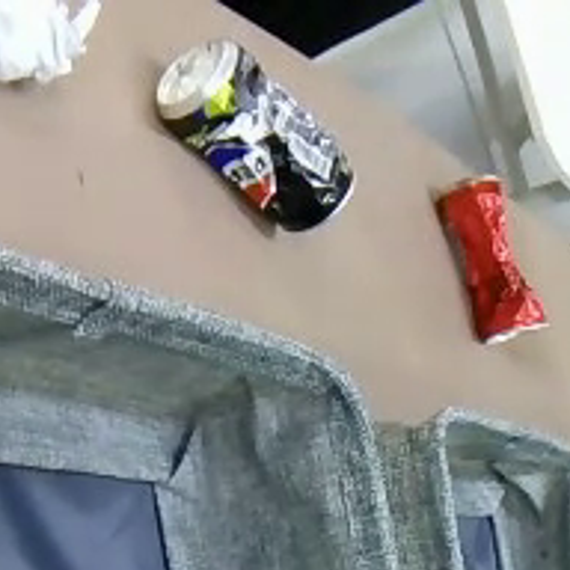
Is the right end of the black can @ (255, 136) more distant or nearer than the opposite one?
More distant.
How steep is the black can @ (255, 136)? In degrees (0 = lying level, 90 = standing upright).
1 degree.
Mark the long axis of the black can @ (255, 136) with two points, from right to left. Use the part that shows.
(332, 214) and (176, 60)
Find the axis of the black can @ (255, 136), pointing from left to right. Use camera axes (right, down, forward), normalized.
[0.60, 0.57, 0.57]
